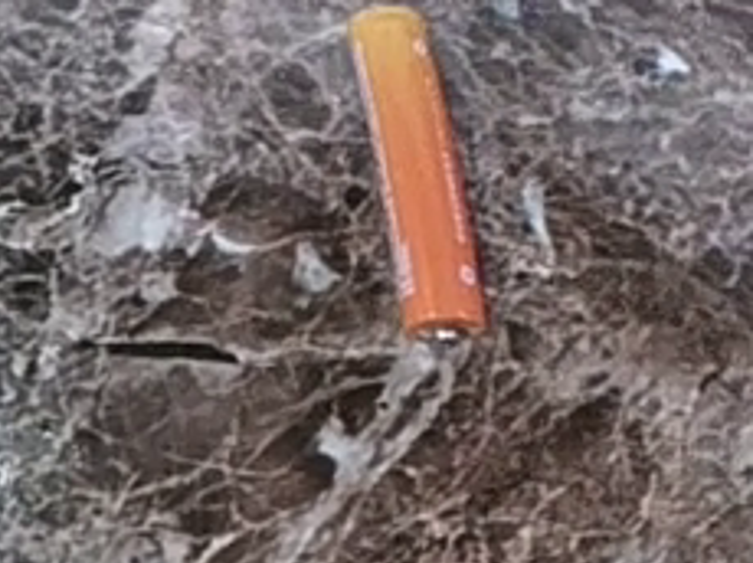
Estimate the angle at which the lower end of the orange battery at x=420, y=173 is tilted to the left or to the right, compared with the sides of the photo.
11° right
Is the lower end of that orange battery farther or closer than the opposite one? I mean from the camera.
closer
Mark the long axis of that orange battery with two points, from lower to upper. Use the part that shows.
x=447, y=338 and x=382, y=8
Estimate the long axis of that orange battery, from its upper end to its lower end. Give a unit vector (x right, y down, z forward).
x=0.10, y=0.93, z=-0.35
